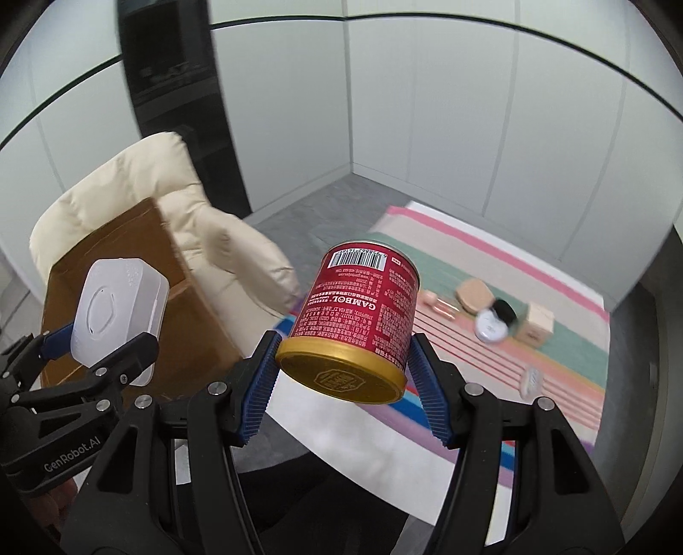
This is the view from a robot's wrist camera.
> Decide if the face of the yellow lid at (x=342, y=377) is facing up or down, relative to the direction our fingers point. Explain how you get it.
Normal (right, down, forward): x=-0.26, y=0.72, z=-0.64
Fingers: x=0.00, y=-0.28, z=0.96
Result: down
